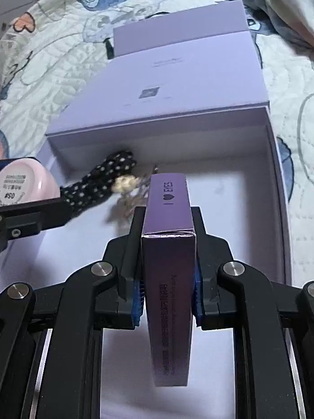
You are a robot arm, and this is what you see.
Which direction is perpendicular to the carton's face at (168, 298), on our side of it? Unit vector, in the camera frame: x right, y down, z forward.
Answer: x=-0.06, y=0.47, z=-0.88
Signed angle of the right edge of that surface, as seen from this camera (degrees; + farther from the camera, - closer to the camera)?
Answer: -2
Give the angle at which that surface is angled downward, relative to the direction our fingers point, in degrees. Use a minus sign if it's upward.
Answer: -1
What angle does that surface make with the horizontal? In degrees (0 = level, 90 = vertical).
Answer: 57 degrees
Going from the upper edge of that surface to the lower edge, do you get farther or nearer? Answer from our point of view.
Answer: Farther
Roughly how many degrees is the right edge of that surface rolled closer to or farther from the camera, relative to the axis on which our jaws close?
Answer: Closer to the camera by 2 degrees
